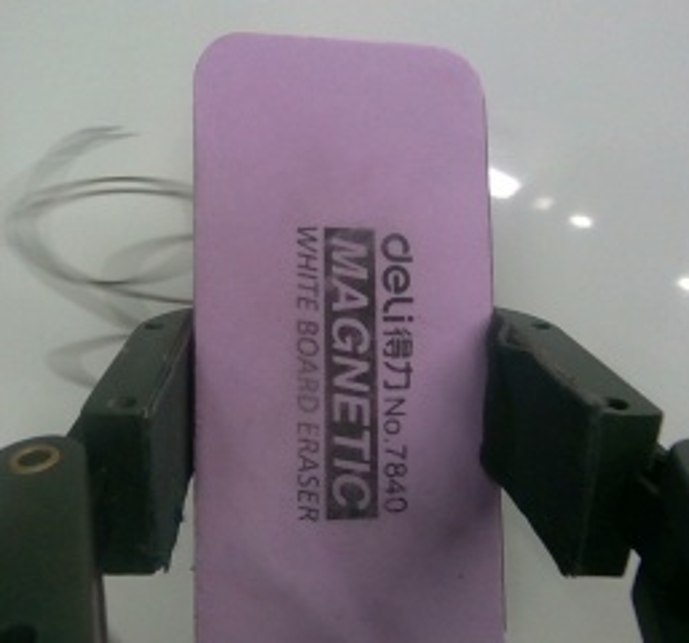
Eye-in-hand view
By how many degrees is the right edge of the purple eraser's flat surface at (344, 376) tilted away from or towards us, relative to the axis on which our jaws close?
6 degrees away.

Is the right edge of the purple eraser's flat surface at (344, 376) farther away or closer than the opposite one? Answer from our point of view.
Farther away.

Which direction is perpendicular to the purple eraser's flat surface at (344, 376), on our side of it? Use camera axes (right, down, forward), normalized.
(0.21, -0.07, -0.97)

